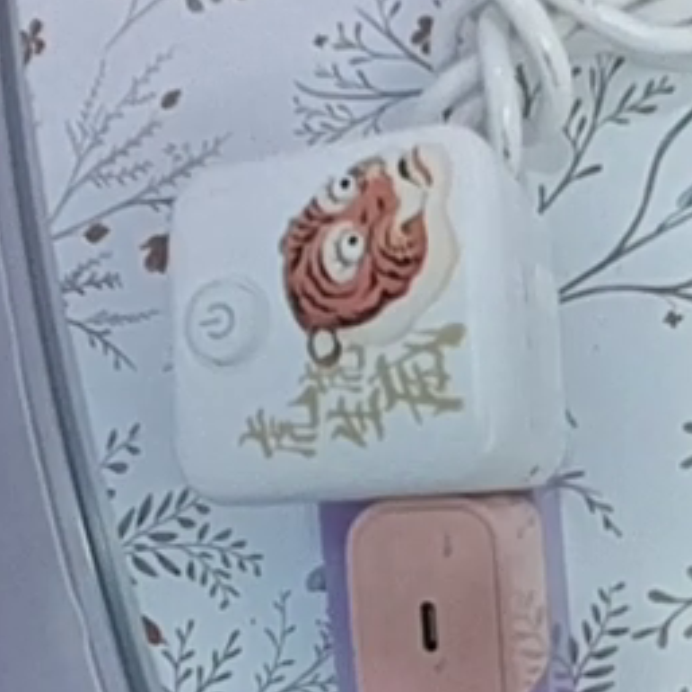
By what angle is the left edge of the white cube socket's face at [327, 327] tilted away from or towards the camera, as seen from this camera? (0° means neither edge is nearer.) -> Away from the camera by 22 degrees
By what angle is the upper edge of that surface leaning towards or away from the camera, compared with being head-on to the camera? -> Away from the camera by 9 degrees
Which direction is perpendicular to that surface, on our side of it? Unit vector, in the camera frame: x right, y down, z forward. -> [-0.36, -0.13, -0.93]
